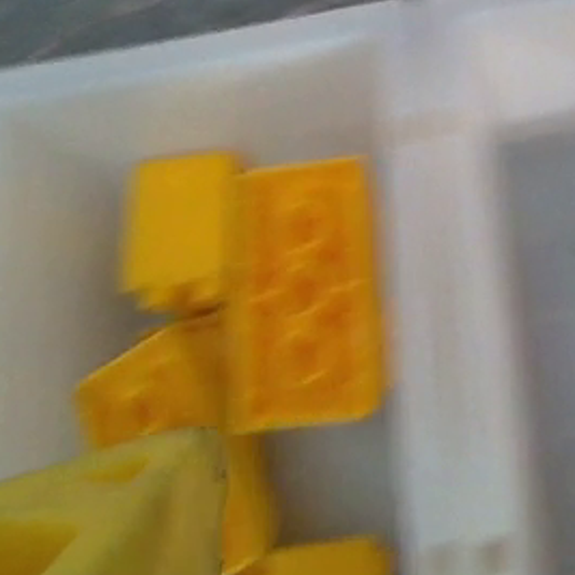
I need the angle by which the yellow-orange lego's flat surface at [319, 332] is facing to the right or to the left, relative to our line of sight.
Left by 21°.
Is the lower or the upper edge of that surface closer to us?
Lower.
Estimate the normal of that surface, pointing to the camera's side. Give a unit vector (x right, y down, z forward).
[-0.39, -0.21, -0.90]
